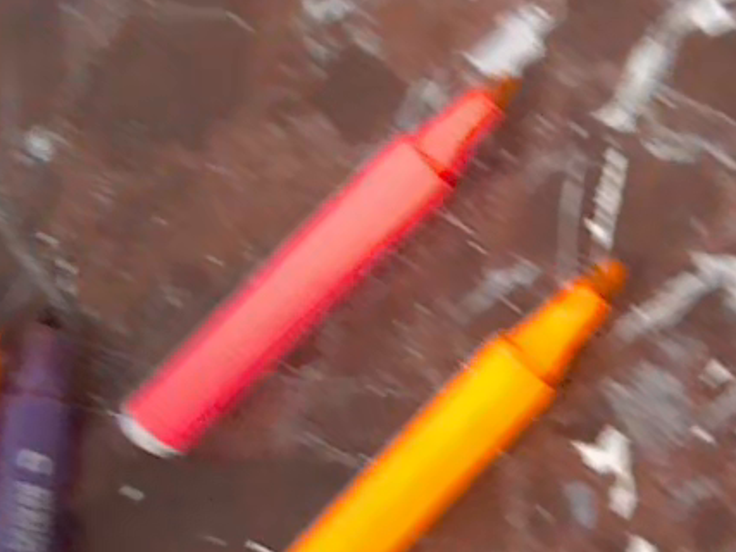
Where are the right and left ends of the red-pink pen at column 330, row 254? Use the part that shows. column 515, row 74 and column 135, row 443
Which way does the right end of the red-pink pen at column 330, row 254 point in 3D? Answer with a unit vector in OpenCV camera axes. [0.70, -0.64, -0.32]
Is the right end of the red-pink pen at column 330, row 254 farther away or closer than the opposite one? closer
